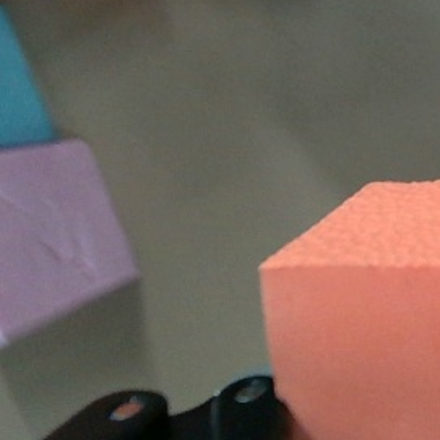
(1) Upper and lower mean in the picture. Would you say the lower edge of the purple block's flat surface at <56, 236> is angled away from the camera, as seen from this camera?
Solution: no
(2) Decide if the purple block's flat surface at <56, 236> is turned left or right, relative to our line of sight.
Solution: right
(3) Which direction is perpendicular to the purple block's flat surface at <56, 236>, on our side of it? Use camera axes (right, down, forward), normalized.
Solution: (0.78, -0.33, -0.53)
